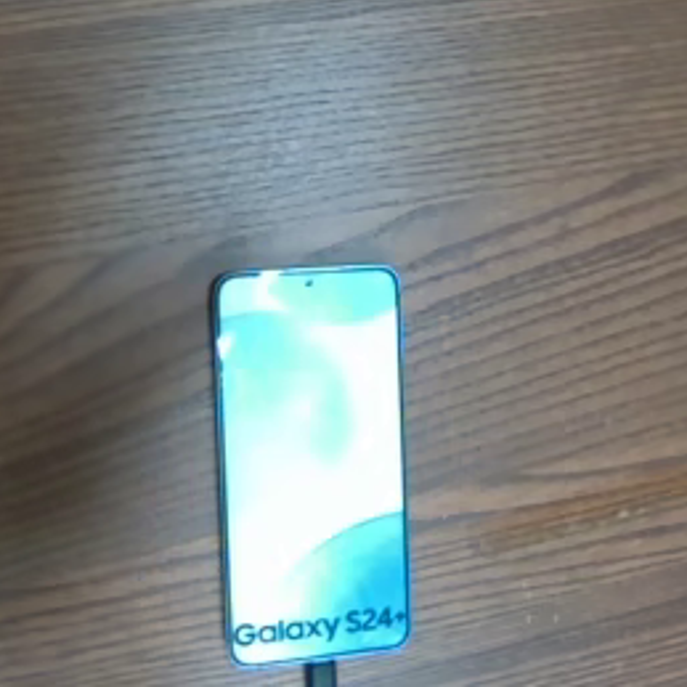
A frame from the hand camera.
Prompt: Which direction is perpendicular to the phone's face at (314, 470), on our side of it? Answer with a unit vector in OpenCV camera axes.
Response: x=0.21, y=0.16, z=-0.96

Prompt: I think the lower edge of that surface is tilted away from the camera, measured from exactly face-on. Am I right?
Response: Yes.

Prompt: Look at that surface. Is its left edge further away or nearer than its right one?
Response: Nearer.

